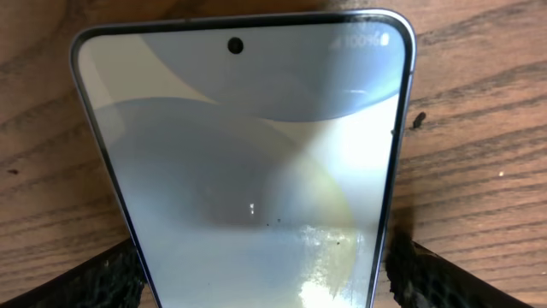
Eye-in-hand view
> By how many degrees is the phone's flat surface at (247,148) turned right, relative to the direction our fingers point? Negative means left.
-1
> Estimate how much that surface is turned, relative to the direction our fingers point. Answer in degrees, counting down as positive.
-1
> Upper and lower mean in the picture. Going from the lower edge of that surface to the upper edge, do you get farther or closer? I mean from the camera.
Closer.
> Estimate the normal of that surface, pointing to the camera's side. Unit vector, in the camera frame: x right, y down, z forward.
x=-0.03, y=0.43, z=-0.90
